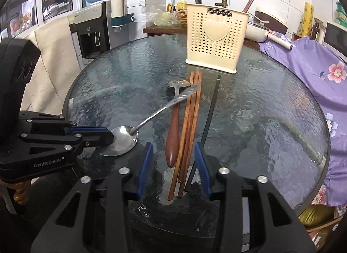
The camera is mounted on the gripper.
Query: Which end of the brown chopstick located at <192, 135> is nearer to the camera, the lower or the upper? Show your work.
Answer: Ends: lower <180, 197>; upper <201, 71>
Axis, upper to lower (right, down, forward): x=-0.22, y=0.76, z=-0.61
Result: lower
